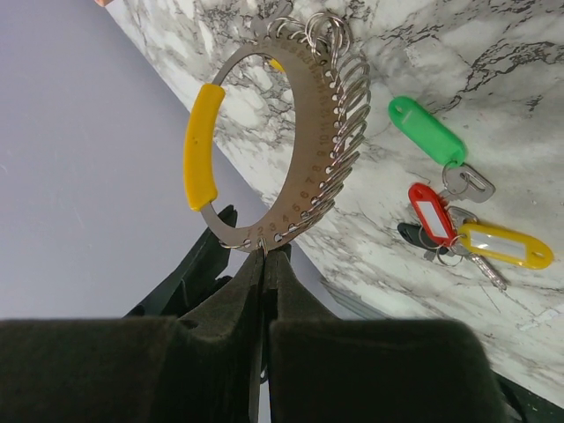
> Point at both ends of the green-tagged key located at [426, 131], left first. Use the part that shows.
[391, 100] and [462, 163]
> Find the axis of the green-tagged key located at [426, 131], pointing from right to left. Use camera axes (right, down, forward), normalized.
(-0.67, -0.72, 0.21)
